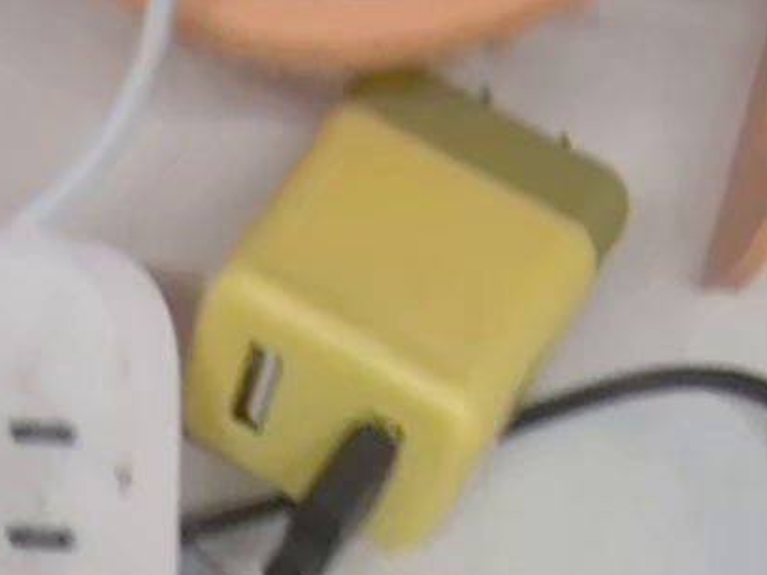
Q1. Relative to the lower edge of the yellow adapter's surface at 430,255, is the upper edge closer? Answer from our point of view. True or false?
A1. False.

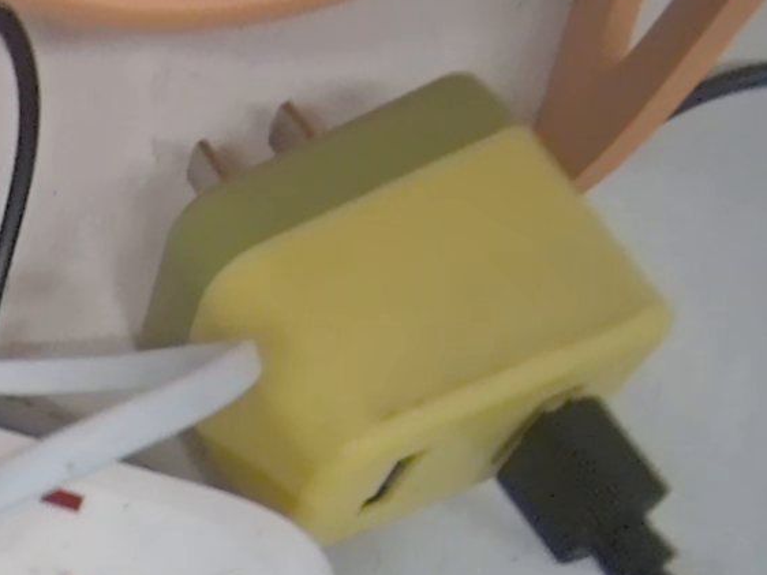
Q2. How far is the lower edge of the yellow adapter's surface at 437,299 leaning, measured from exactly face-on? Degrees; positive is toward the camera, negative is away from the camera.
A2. 31

